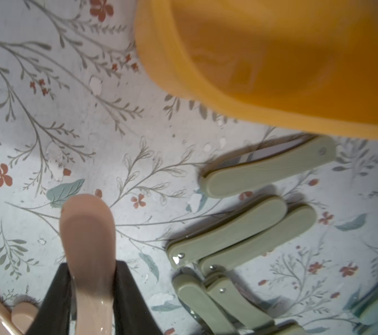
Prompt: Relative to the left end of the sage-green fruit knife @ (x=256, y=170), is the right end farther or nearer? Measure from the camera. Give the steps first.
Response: Ends: right (x=335, y=142); left (x=201, y=190)
Axis, left to right (right, down, forward): [0.88, -0.33, 0.35]
Result: farther

